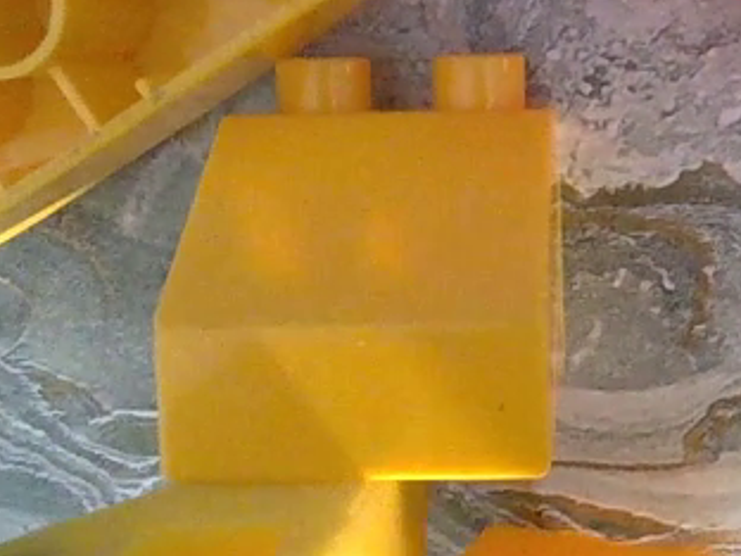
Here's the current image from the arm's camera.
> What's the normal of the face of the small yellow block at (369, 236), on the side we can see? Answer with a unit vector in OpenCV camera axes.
[-0.18, -0.63, -0.75]
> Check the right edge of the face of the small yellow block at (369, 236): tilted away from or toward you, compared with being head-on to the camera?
Toward
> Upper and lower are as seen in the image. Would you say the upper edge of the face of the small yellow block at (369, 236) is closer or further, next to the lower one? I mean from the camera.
Further
